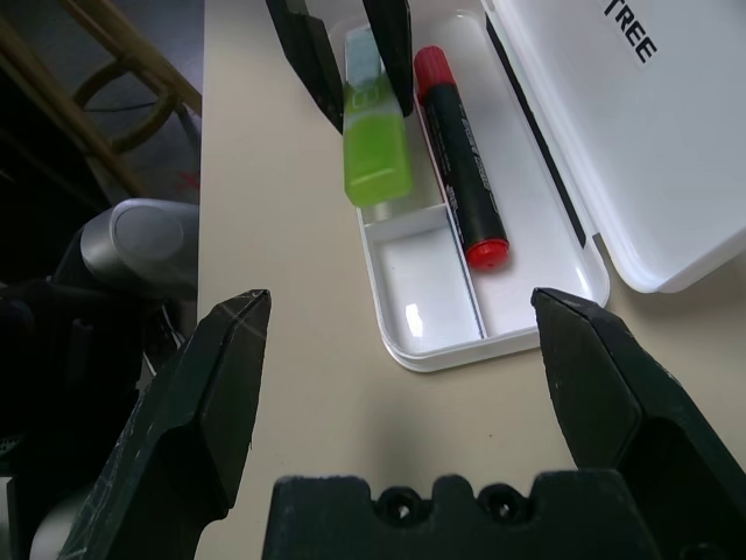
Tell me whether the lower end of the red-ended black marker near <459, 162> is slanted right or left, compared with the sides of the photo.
right
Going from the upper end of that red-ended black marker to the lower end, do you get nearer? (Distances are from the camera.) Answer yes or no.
yes
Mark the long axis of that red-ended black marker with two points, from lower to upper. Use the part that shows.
<493, 268> and <423, 49>
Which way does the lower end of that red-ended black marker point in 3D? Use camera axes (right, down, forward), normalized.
[0.16, 0.88, -0.45]
